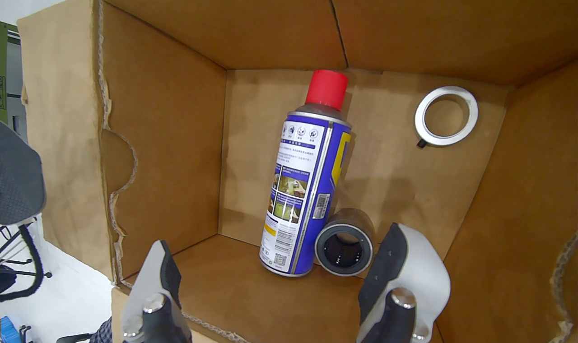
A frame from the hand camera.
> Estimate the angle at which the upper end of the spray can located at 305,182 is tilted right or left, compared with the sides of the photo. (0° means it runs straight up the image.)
15° right
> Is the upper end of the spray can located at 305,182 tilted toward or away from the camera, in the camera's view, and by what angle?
7° toward
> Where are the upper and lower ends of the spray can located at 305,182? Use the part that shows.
334,71 and 280,275
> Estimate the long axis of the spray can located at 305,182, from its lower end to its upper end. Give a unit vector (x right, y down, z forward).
x=0.24, y=-0.97, z=-0.08
